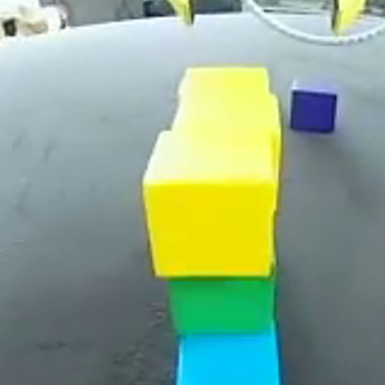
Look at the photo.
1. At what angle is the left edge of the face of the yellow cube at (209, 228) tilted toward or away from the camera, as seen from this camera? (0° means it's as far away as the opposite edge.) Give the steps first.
Normal (right, down, forward): x=-0.05, y=0.46, z=-0.89
Result: away from the camera by 1°
